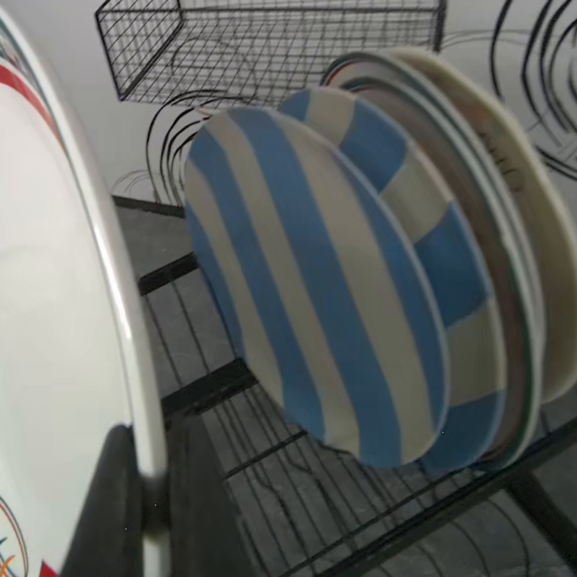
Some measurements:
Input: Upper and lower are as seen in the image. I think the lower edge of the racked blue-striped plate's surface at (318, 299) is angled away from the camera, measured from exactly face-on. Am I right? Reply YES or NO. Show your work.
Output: Normal (right, down, forward): [-0.68, 0.44, -0.58]
Result: YES
